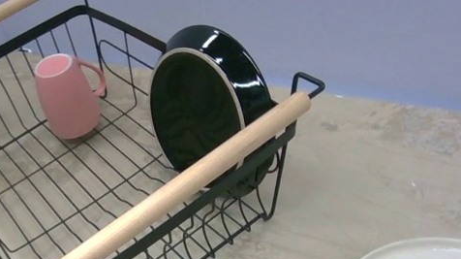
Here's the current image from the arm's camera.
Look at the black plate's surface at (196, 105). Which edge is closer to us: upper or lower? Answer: upper
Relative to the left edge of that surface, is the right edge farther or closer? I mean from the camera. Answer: closer
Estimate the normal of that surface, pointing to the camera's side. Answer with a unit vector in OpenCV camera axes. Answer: [-0.71, 0.31, -0.63]
